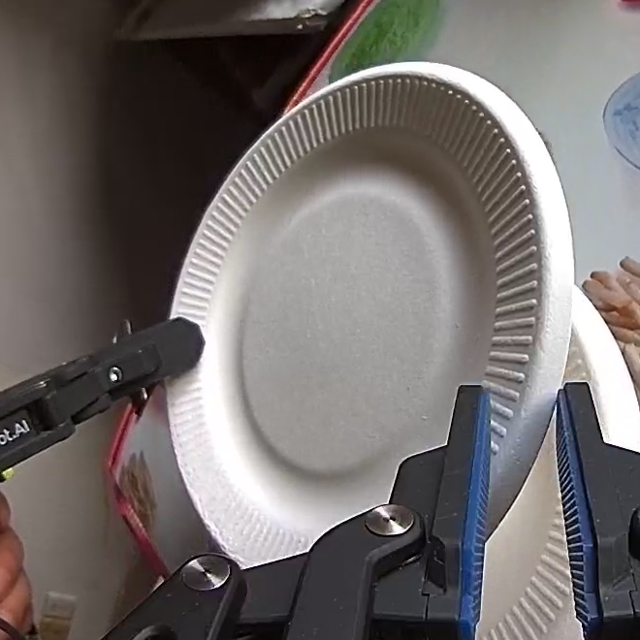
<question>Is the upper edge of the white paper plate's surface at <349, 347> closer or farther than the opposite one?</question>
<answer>Farther.</answer>
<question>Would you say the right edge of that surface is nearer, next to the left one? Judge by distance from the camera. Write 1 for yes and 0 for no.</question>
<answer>1</answer>
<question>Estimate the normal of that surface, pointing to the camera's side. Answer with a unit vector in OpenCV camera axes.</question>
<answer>[-0.72, -0.21, -0.66]</answer>
